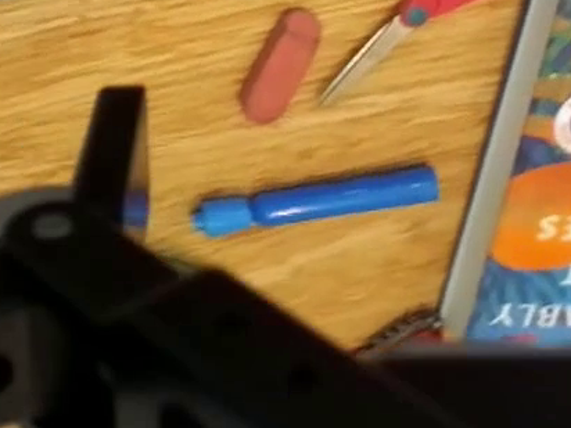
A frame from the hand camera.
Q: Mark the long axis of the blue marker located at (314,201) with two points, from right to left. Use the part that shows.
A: (437,181) and (193,221)
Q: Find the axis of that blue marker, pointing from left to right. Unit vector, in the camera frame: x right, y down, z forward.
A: x=0.98, y=-0.16, z=0.11
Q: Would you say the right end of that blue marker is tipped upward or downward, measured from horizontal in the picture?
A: upward
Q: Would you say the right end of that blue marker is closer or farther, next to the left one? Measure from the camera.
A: farther
